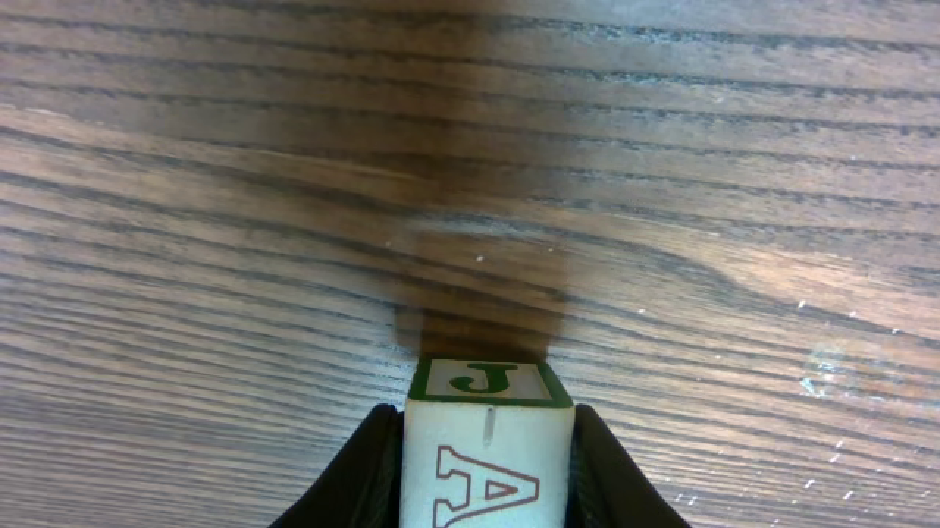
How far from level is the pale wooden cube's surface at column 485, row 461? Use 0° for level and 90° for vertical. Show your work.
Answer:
Normal (right, down, forward): (0.03, 0.02, -1.00)
Up: (-0.01, 0.45, -0.90)
Result: 25 degrees
